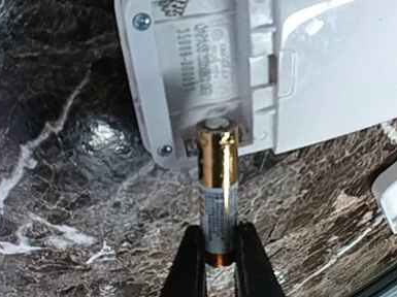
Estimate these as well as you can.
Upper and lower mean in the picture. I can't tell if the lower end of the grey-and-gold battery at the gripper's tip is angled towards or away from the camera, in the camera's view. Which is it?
away
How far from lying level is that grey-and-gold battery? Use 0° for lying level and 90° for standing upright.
15°
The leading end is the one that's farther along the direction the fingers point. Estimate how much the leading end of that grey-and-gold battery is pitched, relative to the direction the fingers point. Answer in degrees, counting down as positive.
-74
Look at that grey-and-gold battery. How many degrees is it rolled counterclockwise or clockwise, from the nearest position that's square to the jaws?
0°
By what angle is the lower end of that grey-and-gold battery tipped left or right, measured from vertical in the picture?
1° right
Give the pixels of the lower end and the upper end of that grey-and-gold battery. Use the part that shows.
(220,266) and (218,118)
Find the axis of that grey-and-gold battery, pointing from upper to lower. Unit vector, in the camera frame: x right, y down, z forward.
x=0.03, y=0.91, z=0.41
